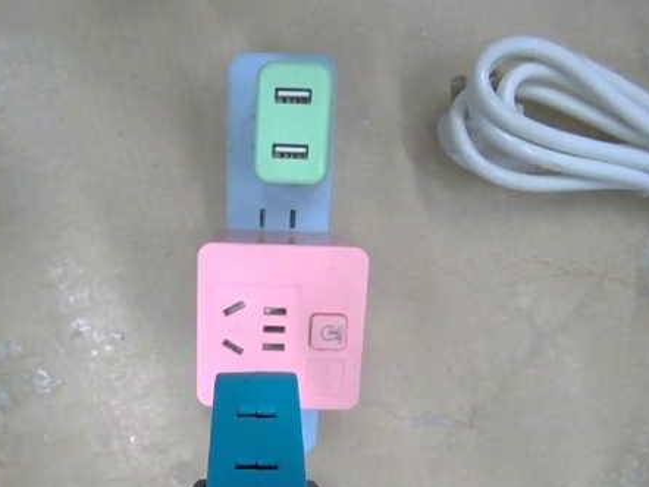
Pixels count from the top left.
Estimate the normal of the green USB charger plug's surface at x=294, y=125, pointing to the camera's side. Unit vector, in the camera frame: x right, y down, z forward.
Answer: x=0.03, y=0.09, z=-1.00
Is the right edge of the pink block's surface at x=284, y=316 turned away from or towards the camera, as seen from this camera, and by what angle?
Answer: Away by 2°.
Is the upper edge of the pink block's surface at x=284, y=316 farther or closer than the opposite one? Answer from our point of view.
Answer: Closer.
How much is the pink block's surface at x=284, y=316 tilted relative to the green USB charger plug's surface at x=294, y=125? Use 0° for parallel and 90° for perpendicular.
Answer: 4°.
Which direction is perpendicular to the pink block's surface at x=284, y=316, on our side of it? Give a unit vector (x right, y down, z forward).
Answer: x=0.10, y=0.09, z=-0.99
